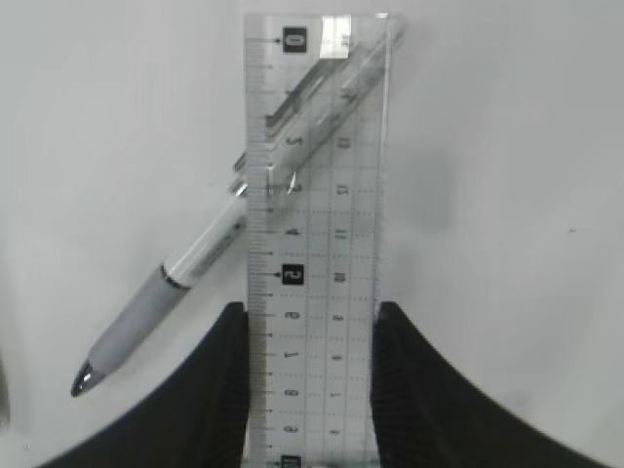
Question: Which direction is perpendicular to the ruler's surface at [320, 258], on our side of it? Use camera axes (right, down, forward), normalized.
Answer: [0.05, 0.28, -0.96]

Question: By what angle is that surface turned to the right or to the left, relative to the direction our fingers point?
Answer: to the right by 2 degrees

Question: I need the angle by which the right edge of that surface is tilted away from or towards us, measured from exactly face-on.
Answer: away from us by 4 degrees

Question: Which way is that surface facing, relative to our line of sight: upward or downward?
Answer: downward

